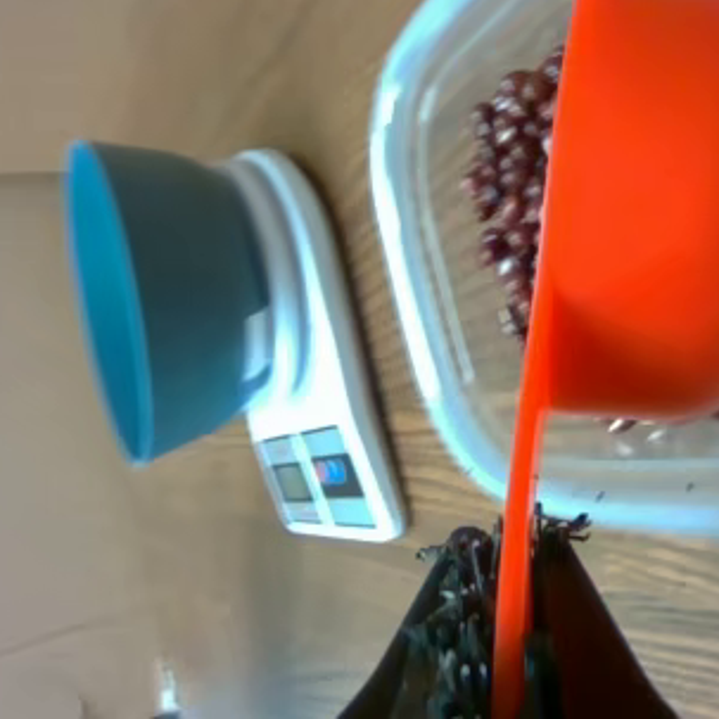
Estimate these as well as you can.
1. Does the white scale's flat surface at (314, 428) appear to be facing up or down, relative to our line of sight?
Down.
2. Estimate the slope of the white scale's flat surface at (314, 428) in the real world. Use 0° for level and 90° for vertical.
6°.
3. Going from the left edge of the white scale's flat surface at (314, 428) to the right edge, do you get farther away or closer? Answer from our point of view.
Closer.
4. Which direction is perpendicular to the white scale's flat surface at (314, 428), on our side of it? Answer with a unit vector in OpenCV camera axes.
x=-0.86, y=0.28, z=-0.43
